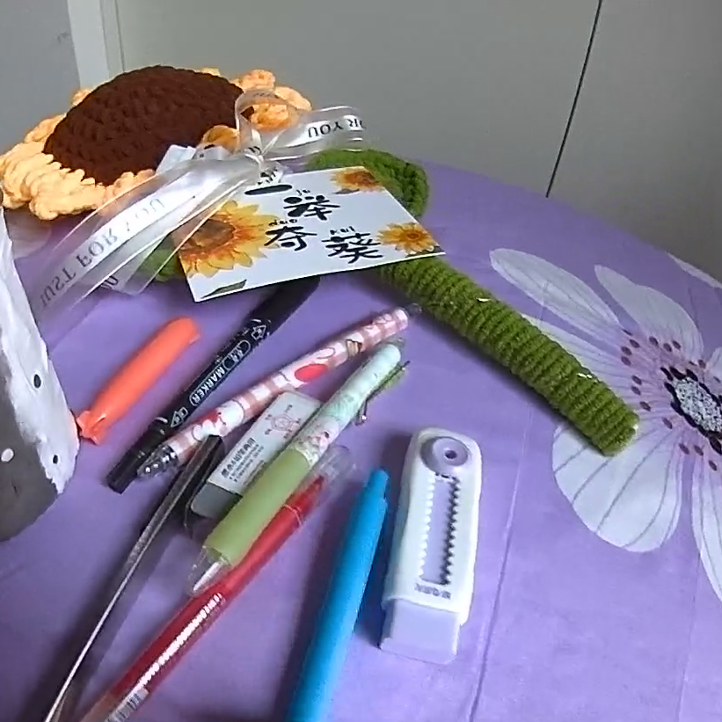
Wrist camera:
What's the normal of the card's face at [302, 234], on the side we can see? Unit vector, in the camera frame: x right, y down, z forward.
x=0.11, y=-0.66, z=-0.74
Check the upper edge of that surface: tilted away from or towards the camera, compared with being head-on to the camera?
Away.
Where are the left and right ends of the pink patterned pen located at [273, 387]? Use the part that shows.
[137, 474] and [414, 311]
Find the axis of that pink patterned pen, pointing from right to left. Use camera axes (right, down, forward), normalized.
x=-0.68, y=0.41, z=-0.61
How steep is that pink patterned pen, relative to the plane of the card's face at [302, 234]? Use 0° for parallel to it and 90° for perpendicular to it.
6°.
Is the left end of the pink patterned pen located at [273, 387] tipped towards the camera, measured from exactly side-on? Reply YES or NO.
YES
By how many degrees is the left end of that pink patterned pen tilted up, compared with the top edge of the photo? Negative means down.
-30
